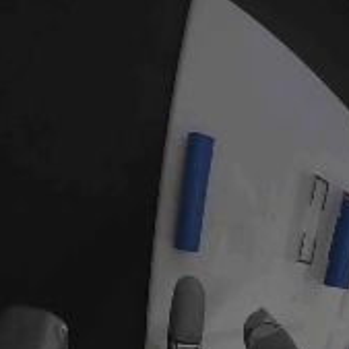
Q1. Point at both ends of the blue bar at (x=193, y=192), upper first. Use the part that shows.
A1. (x=201, y=133) and (x=187, y=251)

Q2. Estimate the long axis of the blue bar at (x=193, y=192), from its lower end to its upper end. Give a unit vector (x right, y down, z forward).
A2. [0.12, -0.99, 0.06]

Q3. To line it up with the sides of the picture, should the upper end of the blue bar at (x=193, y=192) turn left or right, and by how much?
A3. Turn it left by 7°

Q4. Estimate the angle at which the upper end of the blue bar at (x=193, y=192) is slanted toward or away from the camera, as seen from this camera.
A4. Away by 1°

